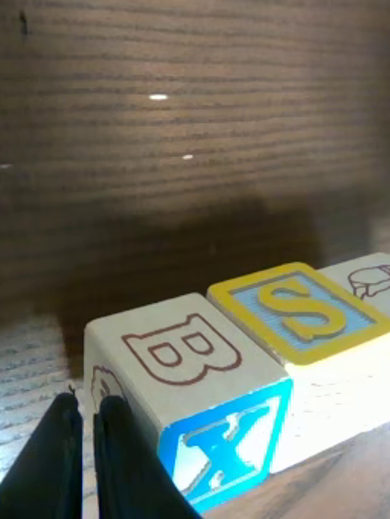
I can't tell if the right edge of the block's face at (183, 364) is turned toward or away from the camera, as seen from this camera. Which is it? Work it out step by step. Normal (right, down, forward): [0.11, -0.84, -0.53]
Result: away
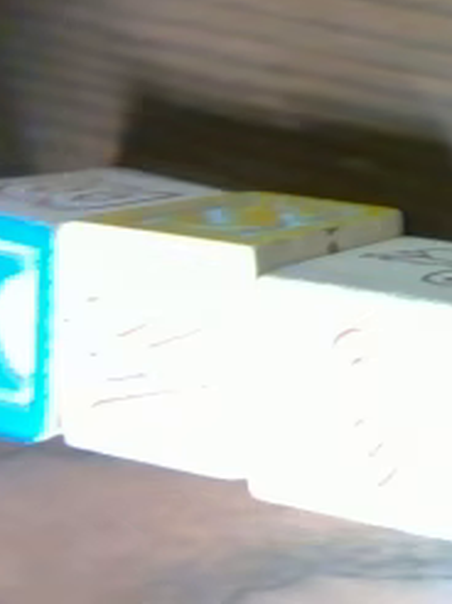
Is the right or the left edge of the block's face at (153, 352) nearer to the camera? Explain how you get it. Normal (right, down, forward): [-0.70, 0.26, -0.66]
Result: right
